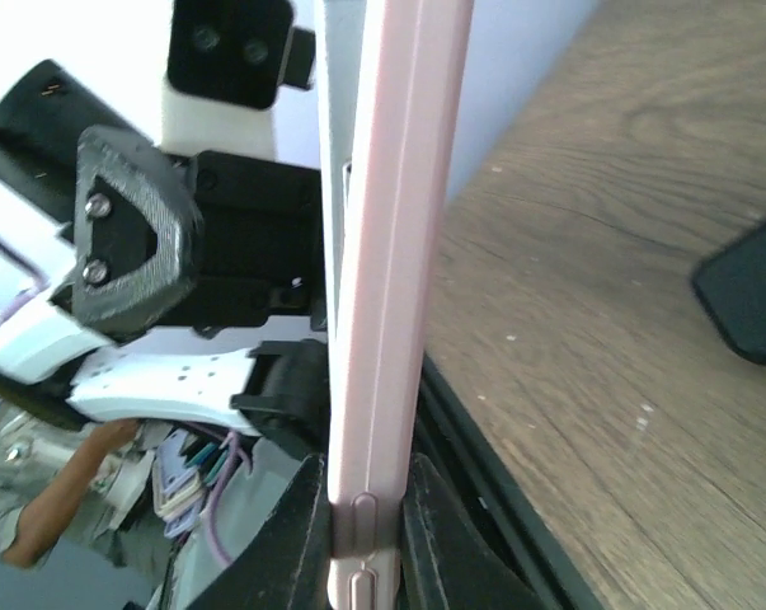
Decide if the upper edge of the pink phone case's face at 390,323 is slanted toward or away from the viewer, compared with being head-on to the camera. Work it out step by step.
Normal (right, down, forward): [0.10, 0.26, -0.96]
Result: Toward
